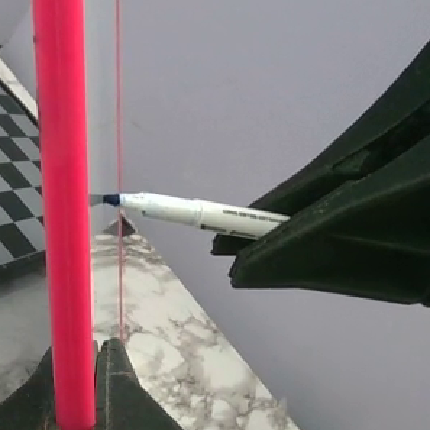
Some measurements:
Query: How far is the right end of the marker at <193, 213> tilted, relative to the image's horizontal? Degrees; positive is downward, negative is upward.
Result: 11
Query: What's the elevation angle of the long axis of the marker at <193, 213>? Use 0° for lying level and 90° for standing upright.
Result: 17°
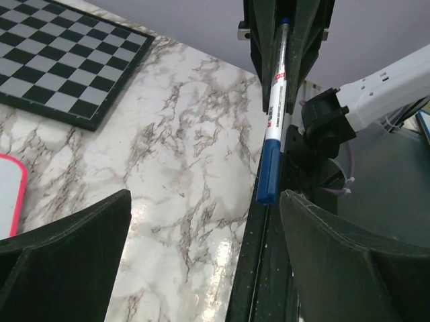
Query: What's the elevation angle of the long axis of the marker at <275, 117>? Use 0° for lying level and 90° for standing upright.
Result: 24°
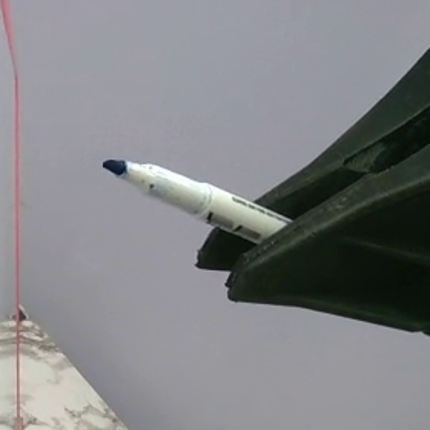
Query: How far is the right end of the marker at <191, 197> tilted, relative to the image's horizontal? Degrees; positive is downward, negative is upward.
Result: 23
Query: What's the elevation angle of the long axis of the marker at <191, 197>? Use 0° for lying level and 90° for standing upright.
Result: 10°
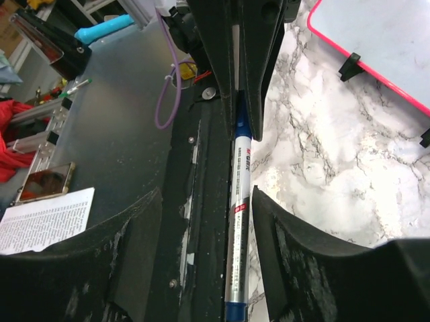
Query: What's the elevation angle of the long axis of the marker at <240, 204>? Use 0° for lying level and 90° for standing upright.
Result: 2°
